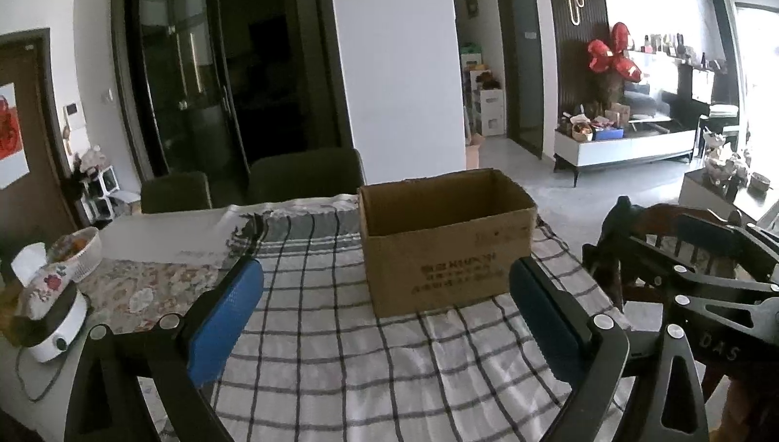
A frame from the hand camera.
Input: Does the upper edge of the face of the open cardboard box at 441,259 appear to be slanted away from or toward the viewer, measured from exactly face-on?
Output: toward
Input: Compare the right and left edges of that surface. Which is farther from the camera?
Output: right
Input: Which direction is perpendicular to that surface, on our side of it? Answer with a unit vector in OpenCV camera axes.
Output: x=0.10, y=0.53, z=-0.84
